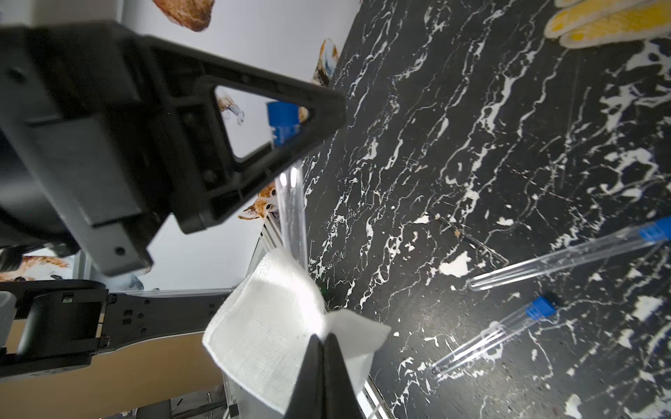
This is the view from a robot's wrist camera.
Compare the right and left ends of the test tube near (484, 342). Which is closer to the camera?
The right end.
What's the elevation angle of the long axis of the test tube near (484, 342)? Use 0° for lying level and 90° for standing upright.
4°.
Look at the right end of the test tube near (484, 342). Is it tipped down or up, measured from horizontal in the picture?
Up.
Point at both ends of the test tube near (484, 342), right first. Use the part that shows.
(550, 302) and (426, 377)
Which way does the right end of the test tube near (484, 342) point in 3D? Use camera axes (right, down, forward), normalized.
[0.49, -0.73, -0.48]
